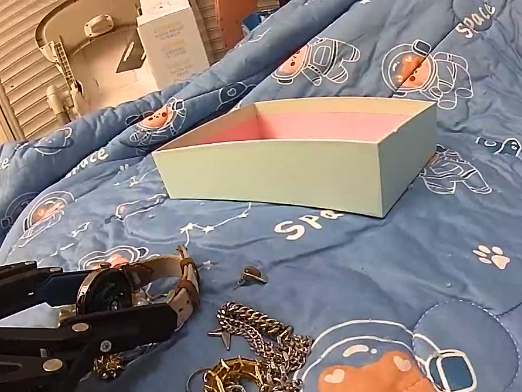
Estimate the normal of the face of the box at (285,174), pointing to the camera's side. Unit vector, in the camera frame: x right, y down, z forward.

(-0.56, 0.45, -0.69)

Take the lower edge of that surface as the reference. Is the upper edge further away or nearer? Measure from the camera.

nearer

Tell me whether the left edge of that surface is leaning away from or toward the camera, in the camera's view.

away

